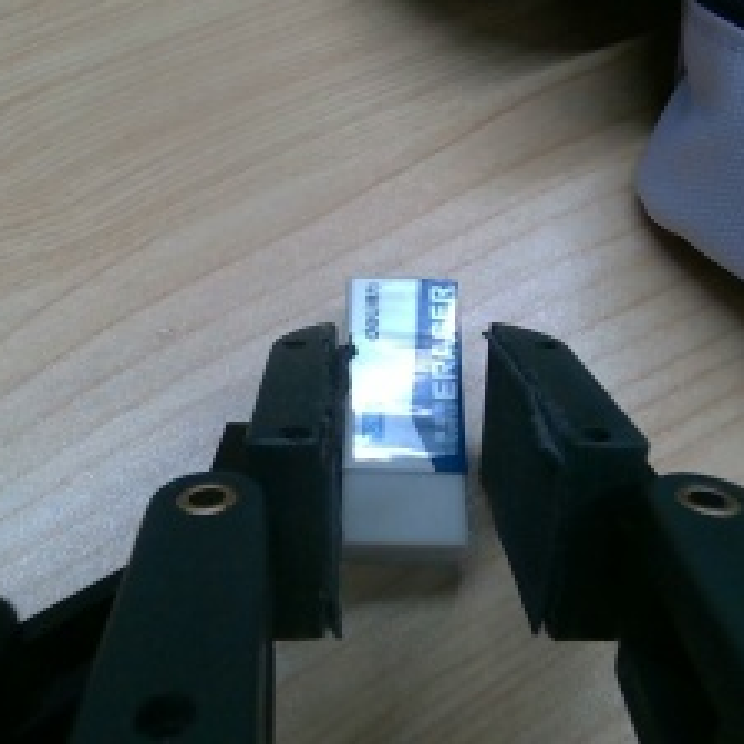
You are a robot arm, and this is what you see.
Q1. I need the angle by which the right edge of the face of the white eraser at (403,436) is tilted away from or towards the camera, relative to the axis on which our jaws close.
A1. 2 degrees towards

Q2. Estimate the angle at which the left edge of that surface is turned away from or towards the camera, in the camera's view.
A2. 2 degrees towards

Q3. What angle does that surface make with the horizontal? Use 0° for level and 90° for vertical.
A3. 2 degrees

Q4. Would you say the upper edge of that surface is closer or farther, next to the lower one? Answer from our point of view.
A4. farther

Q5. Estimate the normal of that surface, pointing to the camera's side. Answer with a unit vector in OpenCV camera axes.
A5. x=0.00, y=-0.46, z=-0.89

